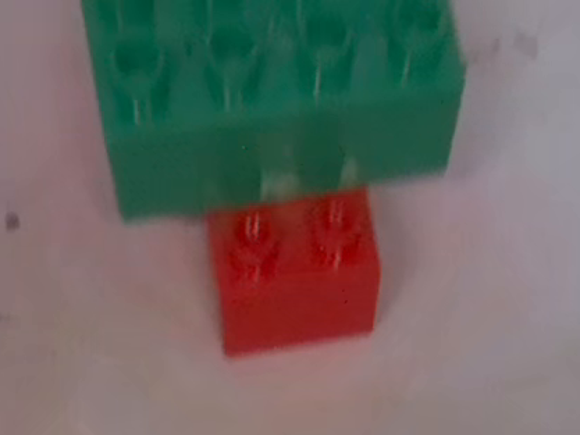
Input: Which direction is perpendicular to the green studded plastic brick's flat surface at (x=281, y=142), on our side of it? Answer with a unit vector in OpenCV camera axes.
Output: (0.19, 0.69, -0.70)
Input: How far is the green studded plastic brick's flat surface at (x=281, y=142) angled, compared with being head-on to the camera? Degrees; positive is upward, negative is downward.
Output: -41
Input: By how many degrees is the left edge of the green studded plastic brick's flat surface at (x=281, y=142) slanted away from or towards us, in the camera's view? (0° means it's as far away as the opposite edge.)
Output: Towards by 14 degrees
